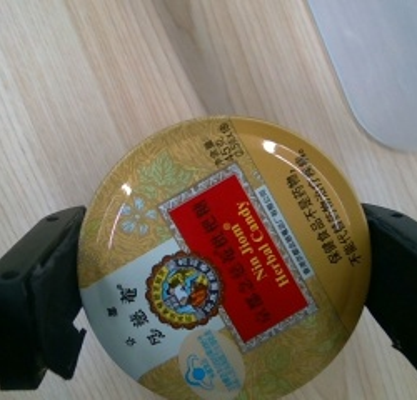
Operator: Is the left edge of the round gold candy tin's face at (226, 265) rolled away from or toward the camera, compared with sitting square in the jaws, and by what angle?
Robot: toward the camera by 2°
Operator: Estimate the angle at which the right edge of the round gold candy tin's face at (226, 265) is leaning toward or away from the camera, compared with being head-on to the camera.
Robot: away from the camera by 8°
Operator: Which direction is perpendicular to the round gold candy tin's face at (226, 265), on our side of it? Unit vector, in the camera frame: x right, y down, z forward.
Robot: (0.09, 0.06, -0.99)
